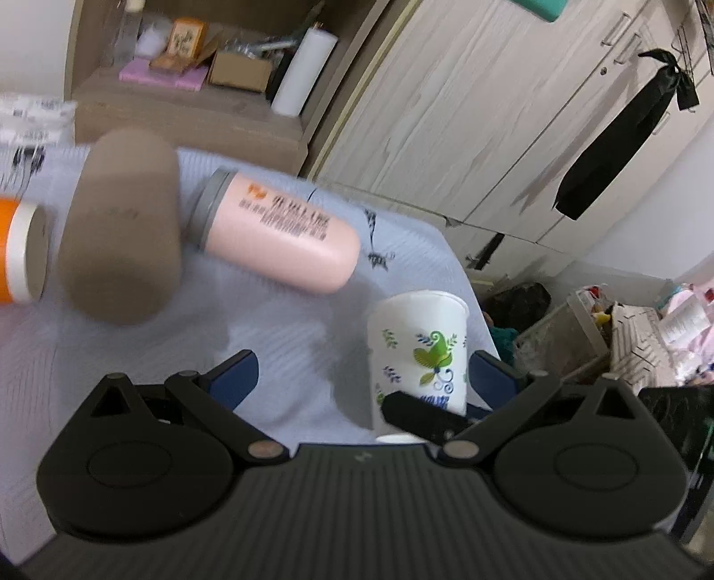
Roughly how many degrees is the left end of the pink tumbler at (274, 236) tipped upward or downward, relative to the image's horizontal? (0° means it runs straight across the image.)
upward by 23°
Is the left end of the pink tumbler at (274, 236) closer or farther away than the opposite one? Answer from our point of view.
closer
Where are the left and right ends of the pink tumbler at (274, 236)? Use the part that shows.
(196, 202) and (354, 270)
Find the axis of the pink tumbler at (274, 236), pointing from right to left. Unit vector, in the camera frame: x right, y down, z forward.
x=-0.84, y=-0.34, z=-0.43
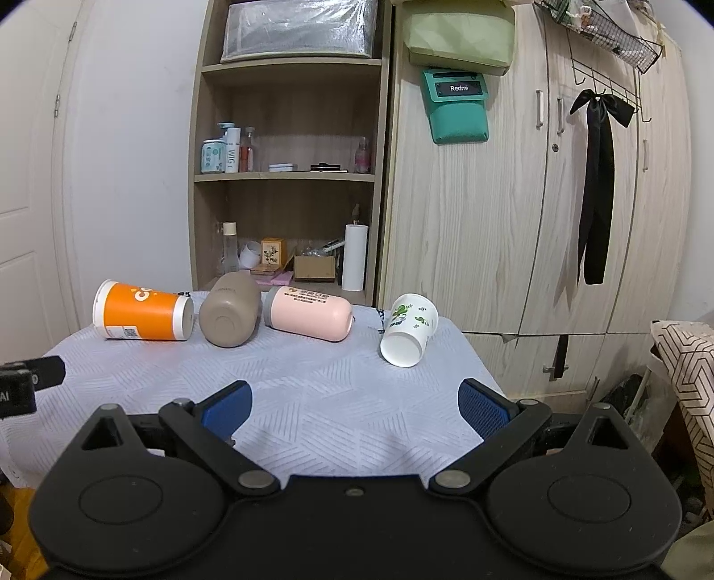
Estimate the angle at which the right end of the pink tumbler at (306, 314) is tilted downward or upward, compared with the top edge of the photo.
downward by 15°
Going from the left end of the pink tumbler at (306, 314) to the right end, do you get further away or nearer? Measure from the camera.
nearer
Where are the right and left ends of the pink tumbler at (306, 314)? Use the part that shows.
(352, 326) and (261, 302)
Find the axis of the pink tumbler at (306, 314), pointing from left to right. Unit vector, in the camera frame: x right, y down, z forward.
x=0.96, y=0.23, z=-0.13
